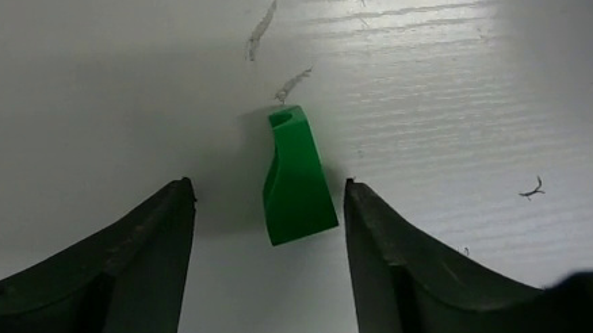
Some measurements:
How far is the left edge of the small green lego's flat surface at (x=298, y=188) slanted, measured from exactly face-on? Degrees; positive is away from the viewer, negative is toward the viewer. -4
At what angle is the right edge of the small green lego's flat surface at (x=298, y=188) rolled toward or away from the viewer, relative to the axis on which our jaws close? 3° away
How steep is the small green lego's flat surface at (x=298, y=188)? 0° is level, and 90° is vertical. 4°
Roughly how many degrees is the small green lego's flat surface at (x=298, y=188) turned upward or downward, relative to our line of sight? 19° down
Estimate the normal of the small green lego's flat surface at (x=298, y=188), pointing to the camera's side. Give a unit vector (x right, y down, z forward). [0.07, 0.28, -0.96]
